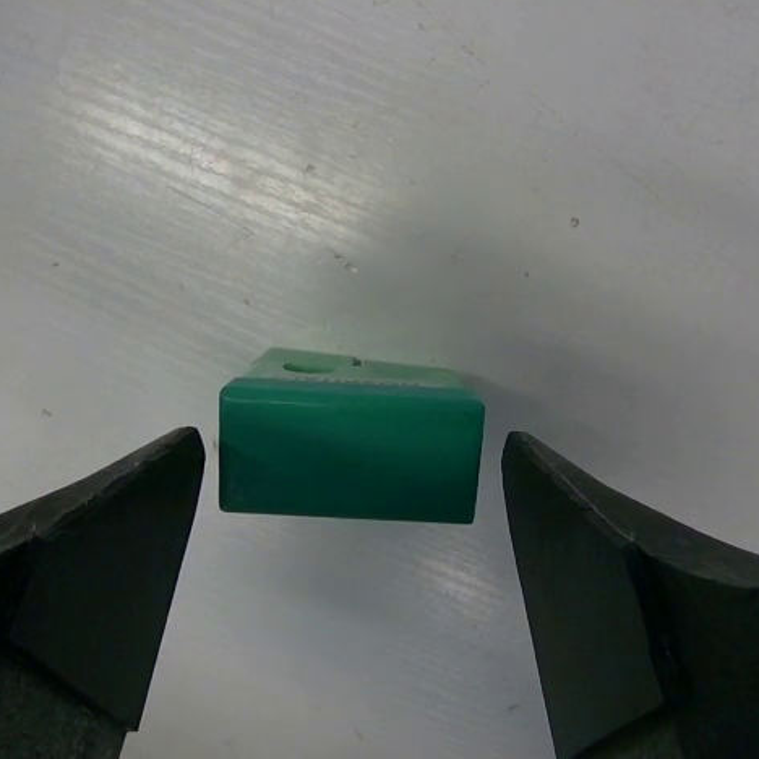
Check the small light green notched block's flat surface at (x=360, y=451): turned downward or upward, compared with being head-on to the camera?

Down.

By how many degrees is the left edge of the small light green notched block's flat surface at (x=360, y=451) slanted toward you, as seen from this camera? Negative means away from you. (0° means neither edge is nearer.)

0

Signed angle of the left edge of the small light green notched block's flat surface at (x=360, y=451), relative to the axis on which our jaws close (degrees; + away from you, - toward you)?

-1

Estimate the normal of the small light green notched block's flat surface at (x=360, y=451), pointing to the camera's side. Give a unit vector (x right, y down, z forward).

x=0.02, y=0.18, z=-0.98

